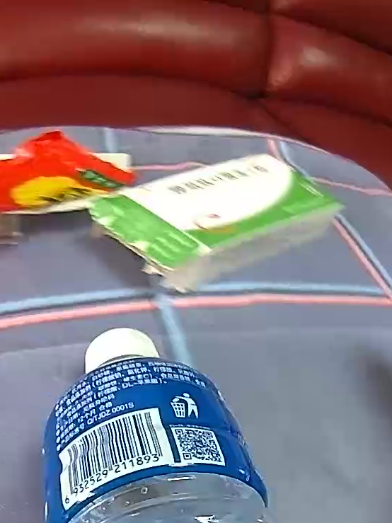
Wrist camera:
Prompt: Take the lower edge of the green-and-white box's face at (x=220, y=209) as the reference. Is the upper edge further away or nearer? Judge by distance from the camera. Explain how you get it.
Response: Normal (right, down, forward): x=0.20, y=-0.76, z=-0.62
Result: further away

